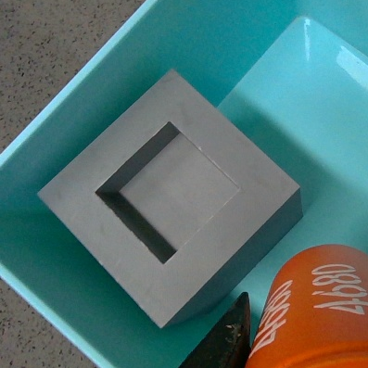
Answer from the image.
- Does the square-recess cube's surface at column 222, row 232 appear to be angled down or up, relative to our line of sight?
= Up.
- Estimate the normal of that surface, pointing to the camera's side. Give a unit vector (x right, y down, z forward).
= [-0.32, -0.28, -0.91]
